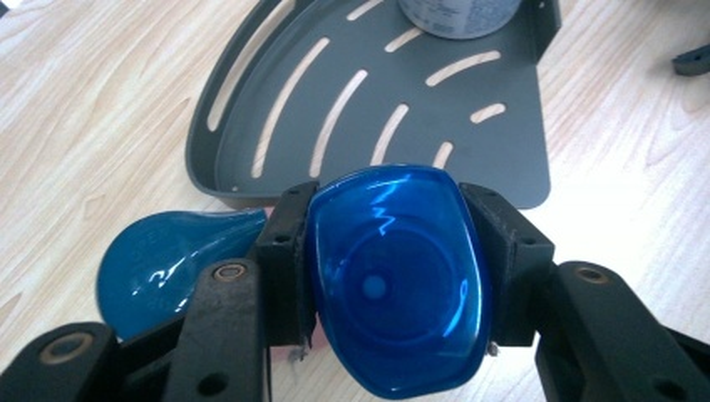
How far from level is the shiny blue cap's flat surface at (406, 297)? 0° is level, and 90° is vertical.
1 degree
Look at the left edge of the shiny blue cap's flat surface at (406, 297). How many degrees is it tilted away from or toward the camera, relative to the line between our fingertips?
Away by 5 degrees
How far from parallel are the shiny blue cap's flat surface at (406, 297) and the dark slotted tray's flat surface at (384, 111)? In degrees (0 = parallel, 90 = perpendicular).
1 degree
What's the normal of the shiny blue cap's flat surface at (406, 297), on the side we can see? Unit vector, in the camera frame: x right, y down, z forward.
[-0.09, -0.22, -0.97]
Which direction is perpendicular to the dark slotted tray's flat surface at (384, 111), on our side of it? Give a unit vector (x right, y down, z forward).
[-0.09, -0.23, -0.97]
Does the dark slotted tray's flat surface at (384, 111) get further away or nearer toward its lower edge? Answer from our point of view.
Nearer
